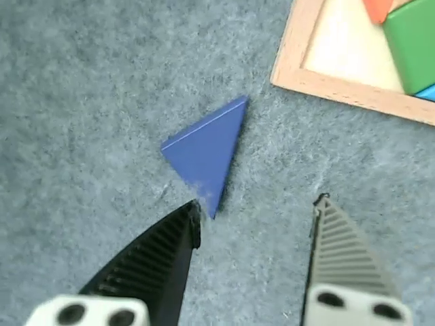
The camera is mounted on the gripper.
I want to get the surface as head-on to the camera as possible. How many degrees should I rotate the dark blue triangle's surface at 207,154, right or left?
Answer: Turn it 3° right.
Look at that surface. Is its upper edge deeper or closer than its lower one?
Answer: Closer.
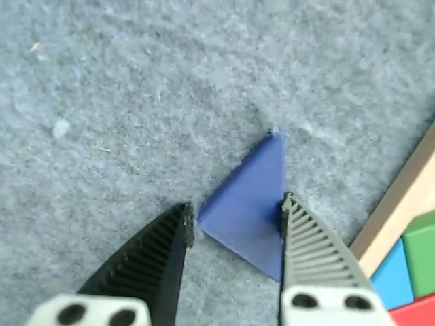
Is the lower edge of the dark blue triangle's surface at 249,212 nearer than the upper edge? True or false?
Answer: False.
